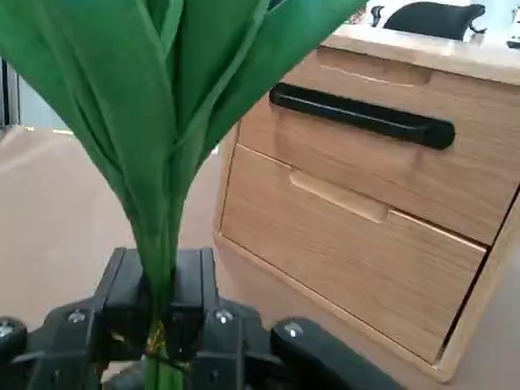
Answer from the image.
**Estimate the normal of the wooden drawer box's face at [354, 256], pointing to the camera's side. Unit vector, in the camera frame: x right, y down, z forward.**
x=-0.57, y=0.28, z=-0.77

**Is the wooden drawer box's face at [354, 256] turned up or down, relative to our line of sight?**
down

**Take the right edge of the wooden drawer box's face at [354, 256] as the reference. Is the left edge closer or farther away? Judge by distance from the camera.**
farther away

